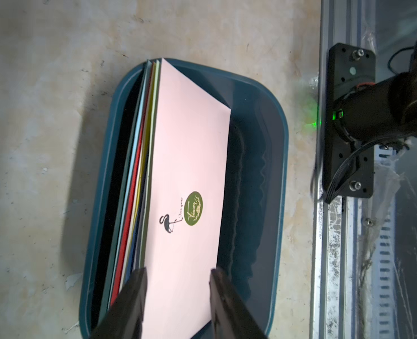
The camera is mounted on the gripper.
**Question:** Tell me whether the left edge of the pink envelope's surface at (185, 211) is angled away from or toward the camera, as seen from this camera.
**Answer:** Toward the camera.

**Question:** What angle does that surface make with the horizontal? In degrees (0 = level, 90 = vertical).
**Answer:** 34°.

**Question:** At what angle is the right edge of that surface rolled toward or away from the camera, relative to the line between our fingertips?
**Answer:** 43° away from the camera.

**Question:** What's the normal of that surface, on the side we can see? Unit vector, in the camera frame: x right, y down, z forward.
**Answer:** (0.78, 0.02, -0.62)

